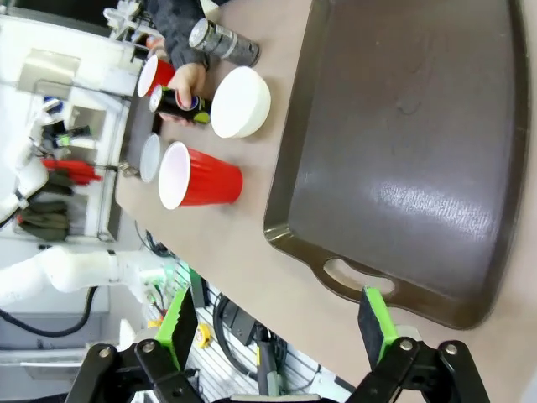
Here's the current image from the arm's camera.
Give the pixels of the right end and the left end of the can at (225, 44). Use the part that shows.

(258, 58) and (191, 31)

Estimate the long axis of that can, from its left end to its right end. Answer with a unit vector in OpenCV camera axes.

(0.74, 0.07, 0.67)

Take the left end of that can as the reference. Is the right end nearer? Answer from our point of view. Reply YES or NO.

NO

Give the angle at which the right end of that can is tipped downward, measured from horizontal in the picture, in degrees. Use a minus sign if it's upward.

22

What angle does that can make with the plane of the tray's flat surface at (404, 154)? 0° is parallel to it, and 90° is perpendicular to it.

88°

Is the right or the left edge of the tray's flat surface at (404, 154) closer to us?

Right

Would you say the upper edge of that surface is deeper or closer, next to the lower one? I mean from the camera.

Deeper

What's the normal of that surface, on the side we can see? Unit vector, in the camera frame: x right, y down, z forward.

(-0.72, -0.09, -0.69)

